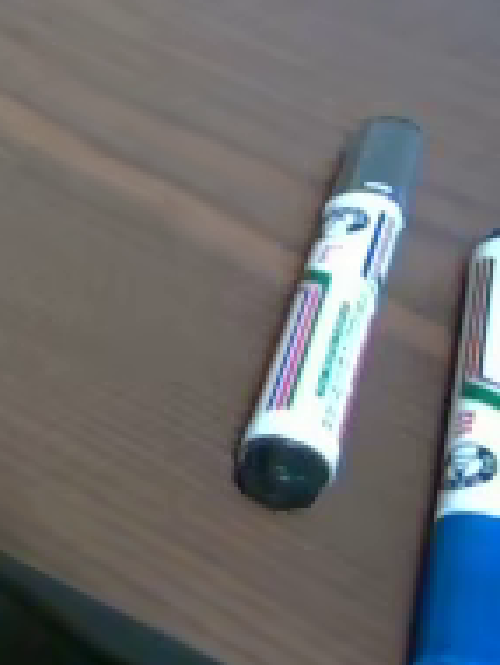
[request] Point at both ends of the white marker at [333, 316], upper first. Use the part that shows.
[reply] [399, 118] and [271, 506]
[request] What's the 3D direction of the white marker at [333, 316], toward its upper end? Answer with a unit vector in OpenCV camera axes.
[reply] (0.21, -0.63, 0.75)
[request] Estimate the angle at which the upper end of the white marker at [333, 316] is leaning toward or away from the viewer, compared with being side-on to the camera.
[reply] Away by 51 degrees.
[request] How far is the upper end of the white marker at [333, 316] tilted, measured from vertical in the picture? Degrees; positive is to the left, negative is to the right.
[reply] -18
